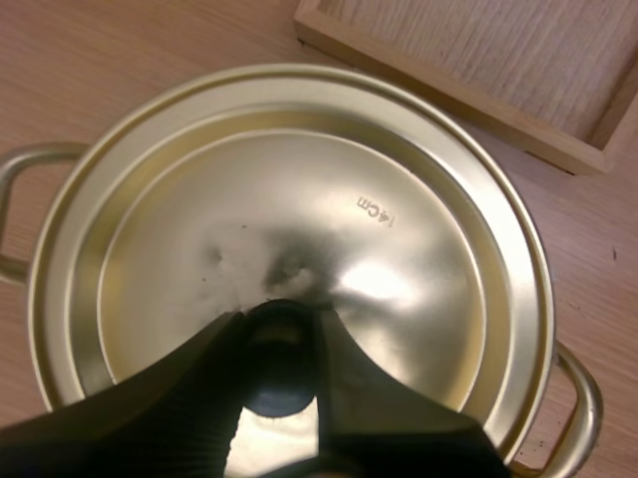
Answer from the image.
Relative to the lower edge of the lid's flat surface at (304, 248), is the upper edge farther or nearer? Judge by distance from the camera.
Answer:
nearer
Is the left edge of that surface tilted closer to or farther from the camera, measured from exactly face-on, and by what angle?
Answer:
farther from the camera by 5°
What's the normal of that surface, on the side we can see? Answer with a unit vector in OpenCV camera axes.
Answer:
x=-0.04, y=0.13, z=-0.99
